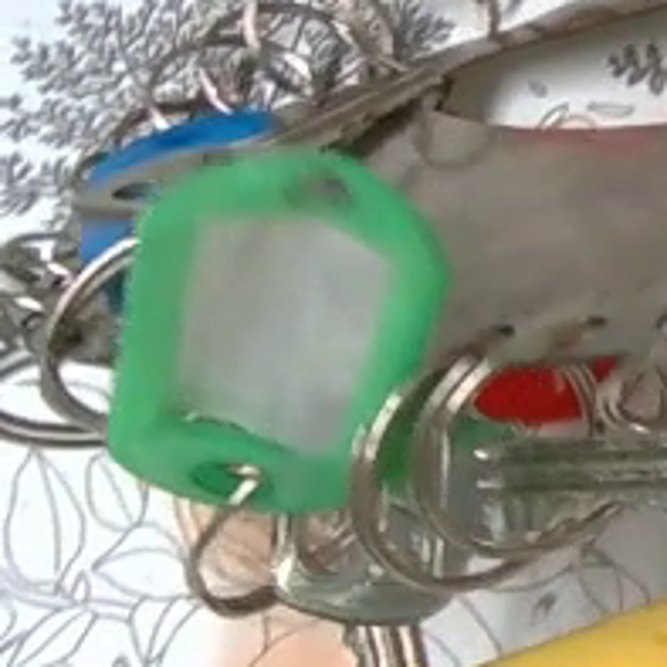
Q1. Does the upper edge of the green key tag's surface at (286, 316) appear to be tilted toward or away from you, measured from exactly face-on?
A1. Toward.

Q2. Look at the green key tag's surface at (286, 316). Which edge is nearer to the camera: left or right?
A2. Right.

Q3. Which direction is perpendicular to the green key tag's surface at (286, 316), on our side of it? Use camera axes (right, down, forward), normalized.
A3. [-0.22, 0.65, -0.72]

